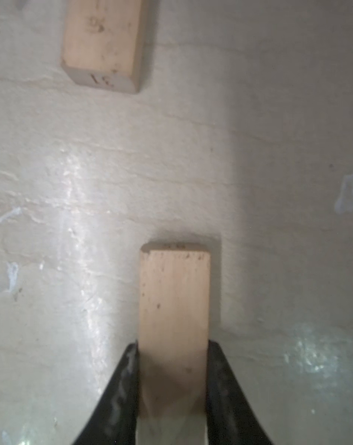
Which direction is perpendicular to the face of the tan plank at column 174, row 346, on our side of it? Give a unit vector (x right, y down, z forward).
[0.02, 0.01, -1.00]

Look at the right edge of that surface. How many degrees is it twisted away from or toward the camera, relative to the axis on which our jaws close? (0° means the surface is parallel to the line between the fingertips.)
0°

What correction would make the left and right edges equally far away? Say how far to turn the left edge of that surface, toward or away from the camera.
turn it 1° away from the camera

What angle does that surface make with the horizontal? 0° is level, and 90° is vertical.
4°

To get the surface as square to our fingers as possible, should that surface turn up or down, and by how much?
turn it 27° down

